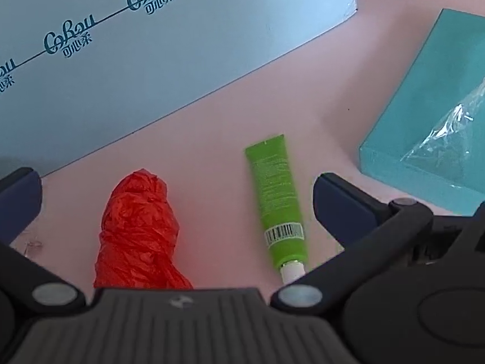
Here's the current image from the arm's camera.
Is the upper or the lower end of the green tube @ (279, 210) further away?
the upper end
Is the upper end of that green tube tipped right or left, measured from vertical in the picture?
left
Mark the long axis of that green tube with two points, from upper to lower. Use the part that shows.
(260, 140) and (296, 281)
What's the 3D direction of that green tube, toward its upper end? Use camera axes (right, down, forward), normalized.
[-0.14, -0.73, 0.67]
